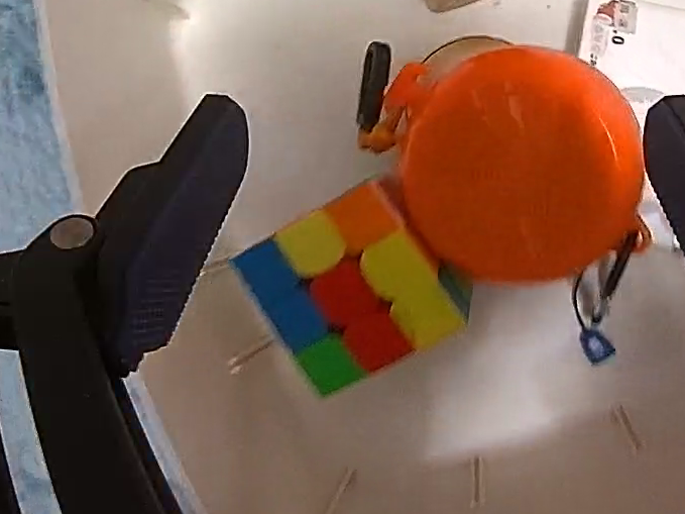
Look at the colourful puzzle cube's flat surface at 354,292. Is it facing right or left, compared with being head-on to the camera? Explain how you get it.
Normal (right, down, forward): (-0.23, 0.16, -0.96)
Result: Left
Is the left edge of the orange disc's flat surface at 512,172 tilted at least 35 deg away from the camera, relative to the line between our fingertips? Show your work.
Normal (right, down, forward): (-0.36, 0.29, -0.88)
Line between the fingertips: (0.99, 0.04, -0.14)
Result: No
